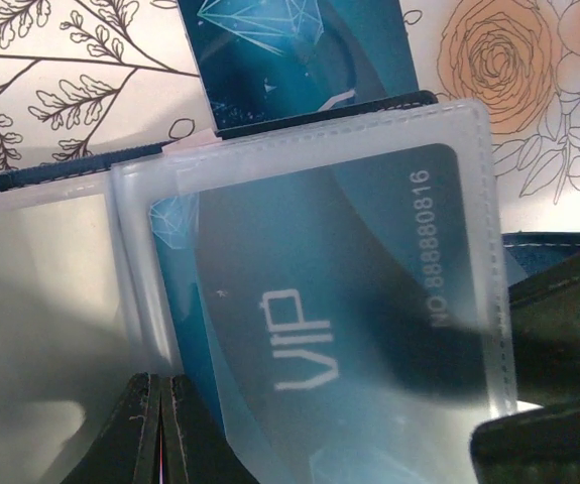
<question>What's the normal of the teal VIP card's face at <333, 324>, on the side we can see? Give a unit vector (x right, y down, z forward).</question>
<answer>x=0.00, y=0.20, z=-0.98</answer>
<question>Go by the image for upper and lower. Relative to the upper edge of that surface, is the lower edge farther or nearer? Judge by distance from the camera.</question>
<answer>farther</answer>
